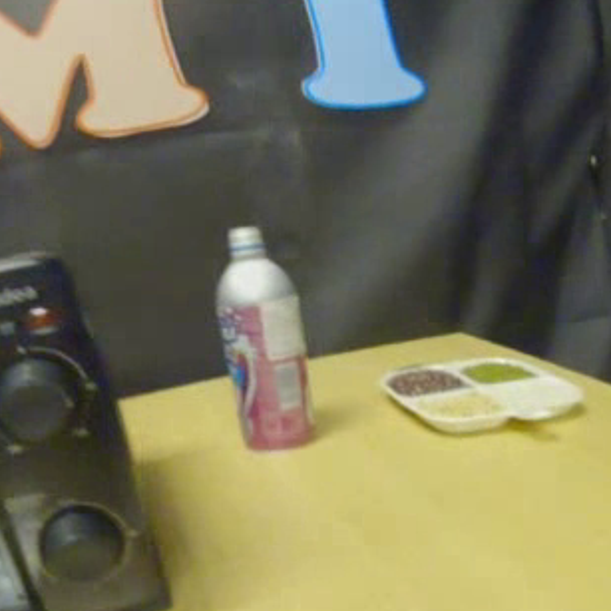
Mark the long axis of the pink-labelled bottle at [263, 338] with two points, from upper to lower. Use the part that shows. [242, 227] and [283, 449]
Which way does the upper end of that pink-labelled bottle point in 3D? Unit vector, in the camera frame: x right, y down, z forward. x=-0.14, y=-0.99, z=-0.03
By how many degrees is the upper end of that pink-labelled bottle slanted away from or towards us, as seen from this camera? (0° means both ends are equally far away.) 5 deg towards
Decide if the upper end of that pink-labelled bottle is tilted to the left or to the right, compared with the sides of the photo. Left
